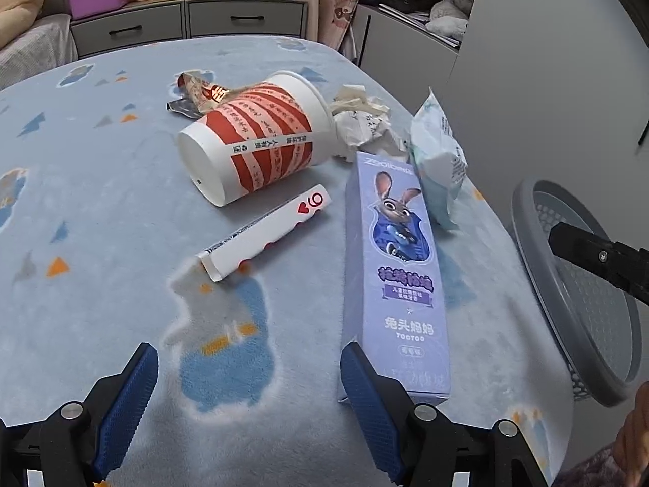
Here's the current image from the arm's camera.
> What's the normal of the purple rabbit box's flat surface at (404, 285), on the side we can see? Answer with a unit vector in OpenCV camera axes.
[0.22, -0.61, -0.76]
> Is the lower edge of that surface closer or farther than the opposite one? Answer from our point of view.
Closer
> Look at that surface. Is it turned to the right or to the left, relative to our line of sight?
To the right
